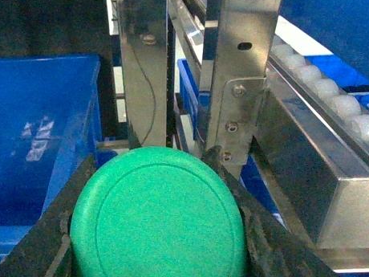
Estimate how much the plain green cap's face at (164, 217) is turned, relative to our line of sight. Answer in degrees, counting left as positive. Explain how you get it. Normal (right, down, forward): (0.24, -0.23, -0.94)
Result: -10
